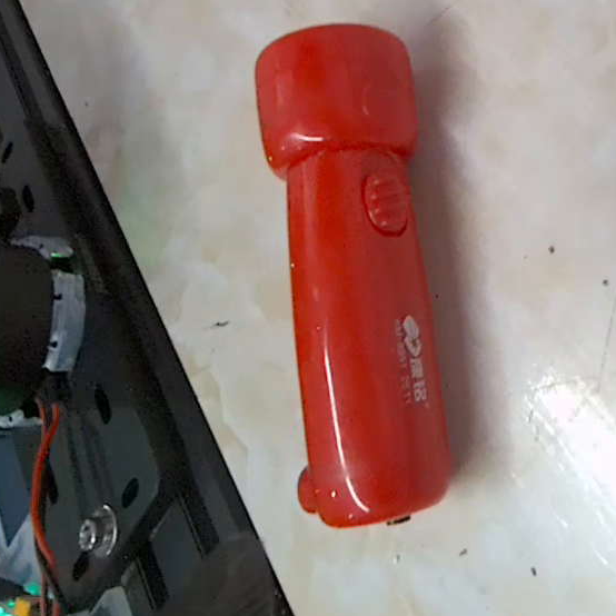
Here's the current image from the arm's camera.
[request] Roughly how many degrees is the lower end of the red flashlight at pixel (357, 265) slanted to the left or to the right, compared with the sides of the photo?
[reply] right by 6 deg
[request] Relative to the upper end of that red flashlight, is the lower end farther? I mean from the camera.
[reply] no
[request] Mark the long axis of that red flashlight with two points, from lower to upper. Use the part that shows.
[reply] (383, 522) and (332, 25)
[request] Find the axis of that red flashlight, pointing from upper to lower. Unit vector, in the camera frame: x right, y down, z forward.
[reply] [0.11, 0.98, -0.16]
